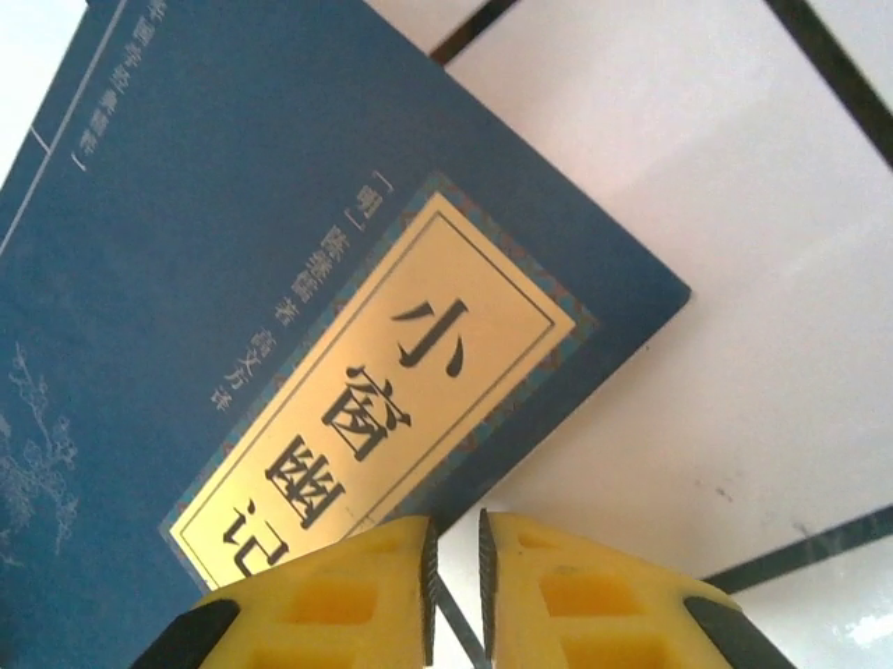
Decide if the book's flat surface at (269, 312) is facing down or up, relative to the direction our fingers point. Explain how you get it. Normal (right, down, forward): x=-0.34, y=0.08, z=-0.93
Fingers: x=0.00, y=-0.44, z=0.90
Result: up
